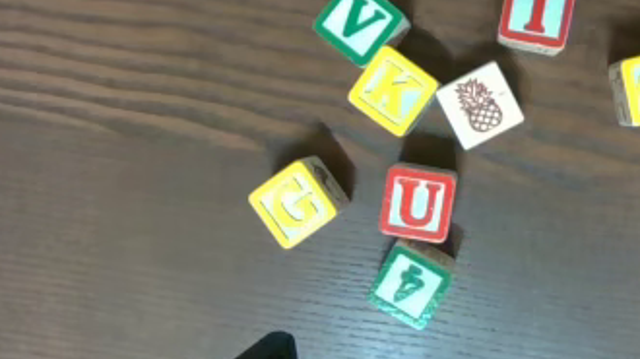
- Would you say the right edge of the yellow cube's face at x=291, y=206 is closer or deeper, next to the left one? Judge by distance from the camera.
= closer
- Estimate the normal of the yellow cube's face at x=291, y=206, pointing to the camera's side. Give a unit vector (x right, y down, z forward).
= (-0.23, 0.09, -0.97)
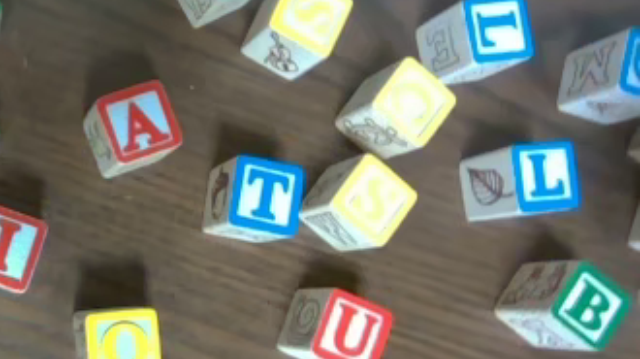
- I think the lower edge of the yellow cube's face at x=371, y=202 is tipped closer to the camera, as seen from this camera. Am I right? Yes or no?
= yes
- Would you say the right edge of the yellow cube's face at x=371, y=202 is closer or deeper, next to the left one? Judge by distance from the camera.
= deeper
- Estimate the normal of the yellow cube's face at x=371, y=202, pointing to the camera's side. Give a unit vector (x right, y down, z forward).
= (0.50, -0.16, -0.85)
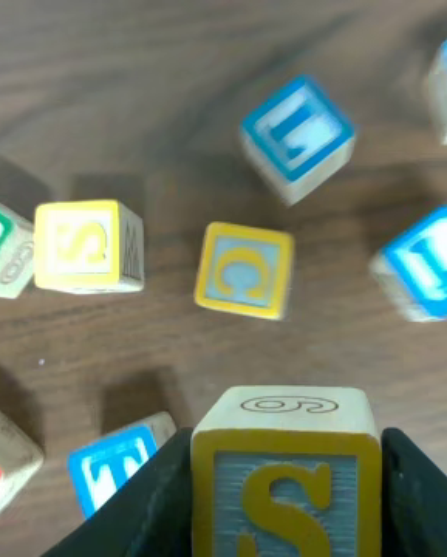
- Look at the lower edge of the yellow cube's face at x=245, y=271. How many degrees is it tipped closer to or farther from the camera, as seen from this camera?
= 7 degrees closer
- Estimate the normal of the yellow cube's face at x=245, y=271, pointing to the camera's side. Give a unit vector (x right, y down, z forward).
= (-0.14, -0.11, -0.98)
